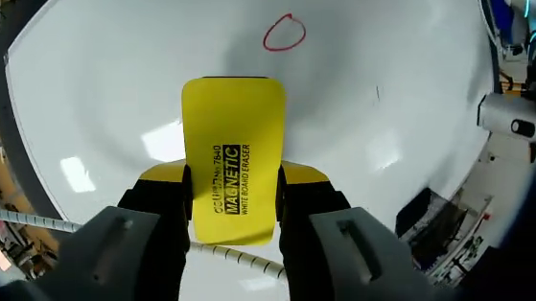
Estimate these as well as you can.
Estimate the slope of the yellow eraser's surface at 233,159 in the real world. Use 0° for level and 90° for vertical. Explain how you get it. Normal (right, down, forward): x=0.15, y=0.35, z=-0.93
Up: x=0.15, y=0.38, z=-0.91
Result: 2 degrees
